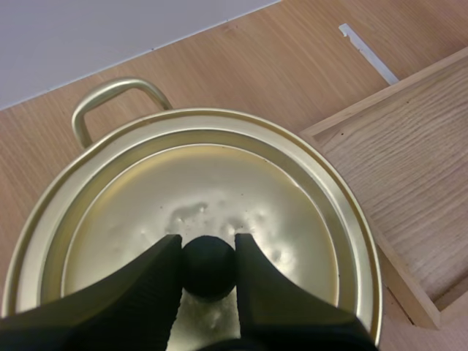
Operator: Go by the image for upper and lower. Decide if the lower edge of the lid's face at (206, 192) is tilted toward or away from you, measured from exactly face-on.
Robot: Toward.
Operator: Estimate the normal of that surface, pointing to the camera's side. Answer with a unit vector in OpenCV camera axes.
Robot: (0.07, -0.35, -0.93)
